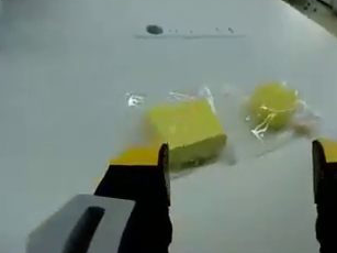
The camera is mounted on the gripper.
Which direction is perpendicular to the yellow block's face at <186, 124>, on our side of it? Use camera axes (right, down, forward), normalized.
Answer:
(0.10, -0.61, -0.79)
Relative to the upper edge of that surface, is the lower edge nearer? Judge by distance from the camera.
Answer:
Yes
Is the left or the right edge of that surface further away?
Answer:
The right edge
